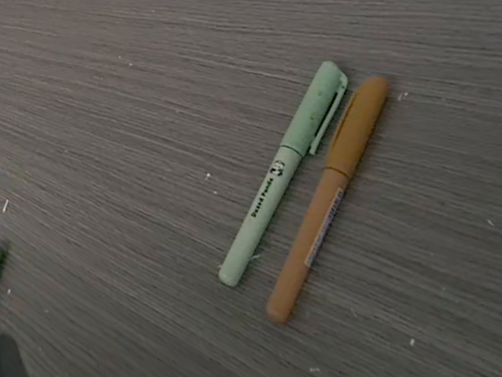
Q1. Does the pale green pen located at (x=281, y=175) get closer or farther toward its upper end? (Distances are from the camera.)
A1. farther

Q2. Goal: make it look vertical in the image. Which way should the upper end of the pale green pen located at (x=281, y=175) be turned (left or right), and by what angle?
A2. turn it left by 29 deg

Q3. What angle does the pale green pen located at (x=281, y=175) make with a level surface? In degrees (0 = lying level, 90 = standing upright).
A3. 1 deg

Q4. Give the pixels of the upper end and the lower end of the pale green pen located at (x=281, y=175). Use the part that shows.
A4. (x=340, y=66) and (x=222, y=282)

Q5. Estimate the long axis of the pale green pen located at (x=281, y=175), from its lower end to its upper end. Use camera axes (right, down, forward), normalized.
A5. [0.49, -0.83, 0.27]

